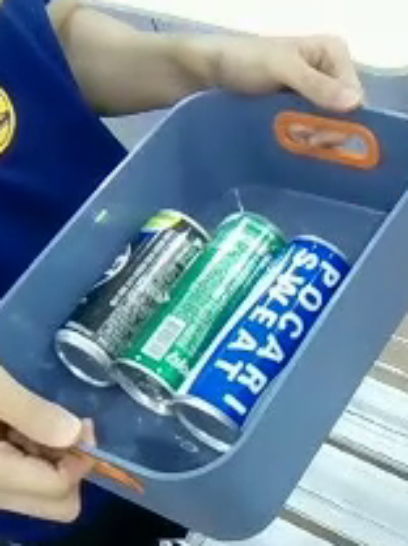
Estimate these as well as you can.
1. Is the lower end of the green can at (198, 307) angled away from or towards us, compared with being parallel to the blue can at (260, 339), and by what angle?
Away by 3°
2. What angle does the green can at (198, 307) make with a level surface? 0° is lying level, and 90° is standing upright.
2°
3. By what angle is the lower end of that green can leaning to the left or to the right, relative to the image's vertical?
Left by 38°
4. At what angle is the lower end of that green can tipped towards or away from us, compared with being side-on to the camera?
Towards by 20°
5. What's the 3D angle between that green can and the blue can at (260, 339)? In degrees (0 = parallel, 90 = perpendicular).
3°
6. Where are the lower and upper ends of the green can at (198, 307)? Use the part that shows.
(131, 396) and (266, 219)
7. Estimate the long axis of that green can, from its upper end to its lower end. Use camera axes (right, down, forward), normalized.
x=-0.57, y=0.73, z=-0.37
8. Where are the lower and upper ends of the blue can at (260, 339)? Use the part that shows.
(193, 436) and (329, 243)
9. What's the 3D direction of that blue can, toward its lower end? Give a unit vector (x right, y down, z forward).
x=-0.55, y=0.73, z=-0.41
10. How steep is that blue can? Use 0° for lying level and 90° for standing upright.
1°
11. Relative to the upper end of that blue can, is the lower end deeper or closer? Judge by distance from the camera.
Closer
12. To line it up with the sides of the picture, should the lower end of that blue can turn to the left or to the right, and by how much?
Turn it right by 35°
